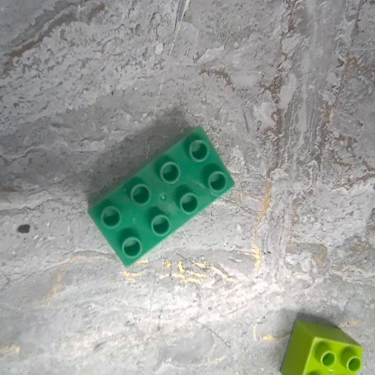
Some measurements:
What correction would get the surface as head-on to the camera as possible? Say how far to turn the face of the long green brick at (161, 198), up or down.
turn it up by 8°

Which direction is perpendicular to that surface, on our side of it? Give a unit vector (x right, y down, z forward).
[0.22, 0.12, -0.97]

